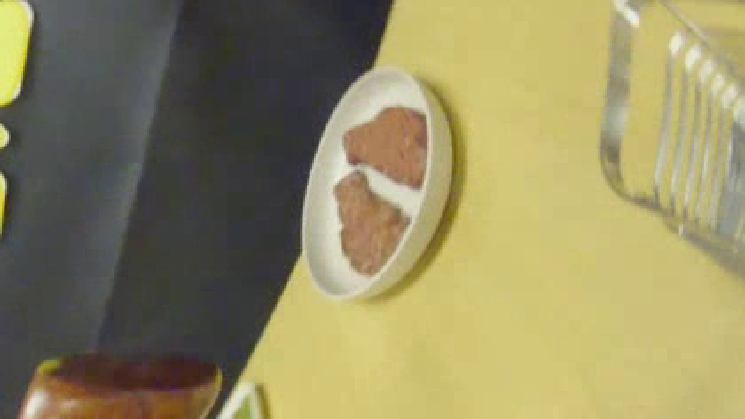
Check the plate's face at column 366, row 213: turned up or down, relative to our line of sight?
Up.

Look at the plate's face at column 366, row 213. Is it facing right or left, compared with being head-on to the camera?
Left.

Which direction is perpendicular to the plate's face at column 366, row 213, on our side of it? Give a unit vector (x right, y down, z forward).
(-0.75, -0.24, -0.62)

